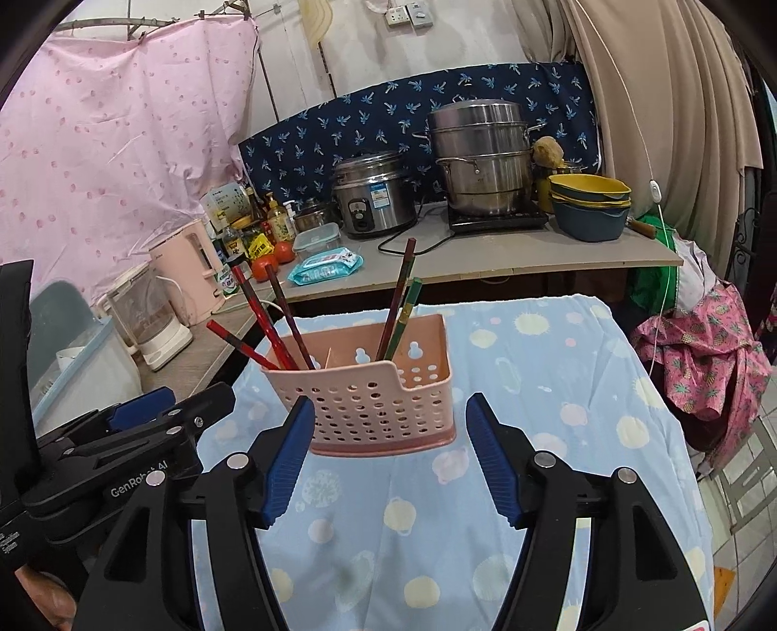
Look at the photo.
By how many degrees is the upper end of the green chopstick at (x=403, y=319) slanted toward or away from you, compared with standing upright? Toward me by 6 degrees.
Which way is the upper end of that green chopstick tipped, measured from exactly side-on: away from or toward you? Toward me.
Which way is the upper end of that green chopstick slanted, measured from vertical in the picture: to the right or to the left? To the right.
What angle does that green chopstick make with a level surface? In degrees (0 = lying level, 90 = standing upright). 63 degrees.
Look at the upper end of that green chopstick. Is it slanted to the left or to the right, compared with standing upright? To the right.
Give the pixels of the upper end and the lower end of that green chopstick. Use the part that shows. (x=419, y=278) and (x=387, y=360)
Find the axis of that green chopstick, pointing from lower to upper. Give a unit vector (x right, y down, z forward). x=0.27, y=-0.76, z=-0.59
